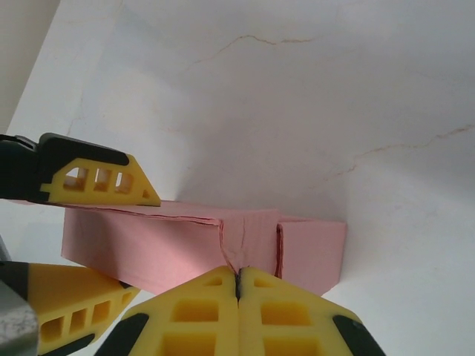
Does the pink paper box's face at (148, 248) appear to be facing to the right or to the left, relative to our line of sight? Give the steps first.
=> Normal (right, down, forward): [-0.55, 0.08, -0.83]
Result: to the left
